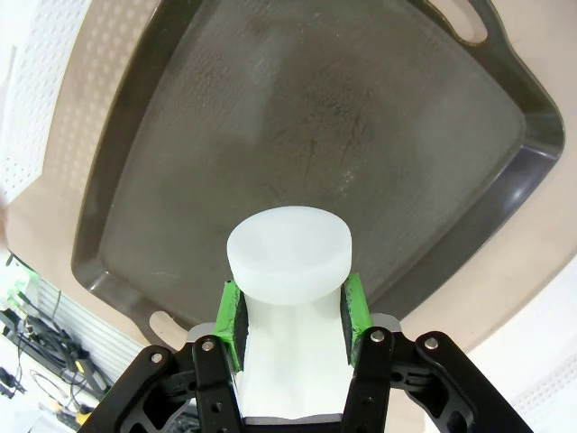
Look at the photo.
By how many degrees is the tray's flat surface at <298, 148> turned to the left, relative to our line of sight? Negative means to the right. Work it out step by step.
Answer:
Normal (right, down, forward): x=-0.10, y=0.48, z=-0.87
Result: 4
